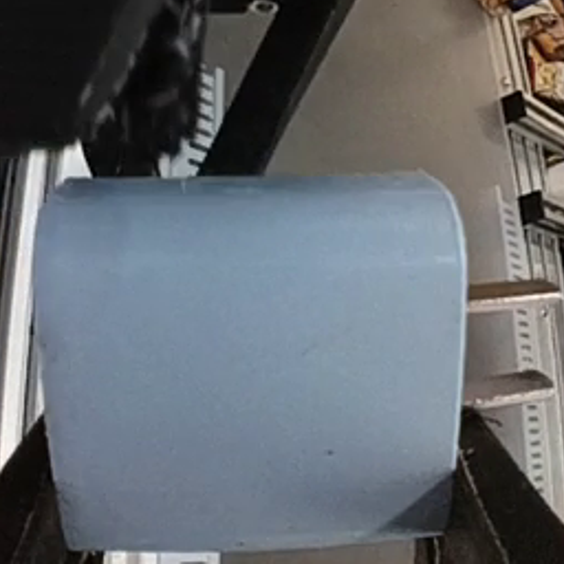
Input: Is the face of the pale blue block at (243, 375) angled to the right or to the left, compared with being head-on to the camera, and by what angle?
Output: 2 degrees right
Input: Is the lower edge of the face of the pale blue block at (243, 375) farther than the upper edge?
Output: Yes
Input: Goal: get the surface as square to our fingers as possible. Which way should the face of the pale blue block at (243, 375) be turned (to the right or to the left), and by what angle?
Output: Turn it 2 degrees left
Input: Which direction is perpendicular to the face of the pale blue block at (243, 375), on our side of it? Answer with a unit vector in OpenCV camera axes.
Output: [0.08, 0.33, -0.94]
